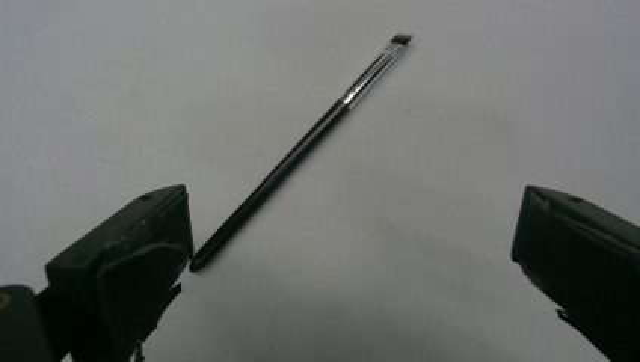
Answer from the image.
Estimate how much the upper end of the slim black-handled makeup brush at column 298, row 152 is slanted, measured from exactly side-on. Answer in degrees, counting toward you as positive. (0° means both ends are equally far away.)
-8
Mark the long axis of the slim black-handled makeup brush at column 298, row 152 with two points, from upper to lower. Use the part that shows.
column 408, row 32 and column 191, row 270
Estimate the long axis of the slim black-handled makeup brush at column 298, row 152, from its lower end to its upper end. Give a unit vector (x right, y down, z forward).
x=0.67, y=-0.74, z=0.09
